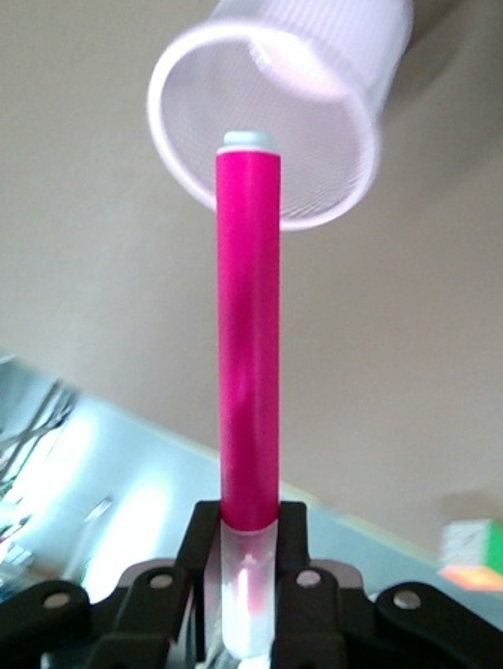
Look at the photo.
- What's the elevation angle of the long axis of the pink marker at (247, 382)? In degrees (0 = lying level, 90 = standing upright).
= 43°
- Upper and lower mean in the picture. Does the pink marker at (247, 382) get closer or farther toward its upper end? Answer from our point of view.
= closer
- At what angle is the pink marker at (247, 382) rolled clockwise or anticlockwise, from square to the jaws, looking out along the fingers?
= clockwise by 1°
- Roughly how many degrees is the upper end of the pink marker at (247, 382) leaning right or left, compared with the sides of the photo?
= 0°
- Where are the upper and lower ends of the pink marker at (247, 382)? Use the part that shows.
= (246, 132) and (250, 657)
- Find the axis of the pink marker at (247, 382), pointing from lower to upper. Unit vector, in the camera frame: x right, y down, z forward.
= (-0.01, -0.98, -0.21)
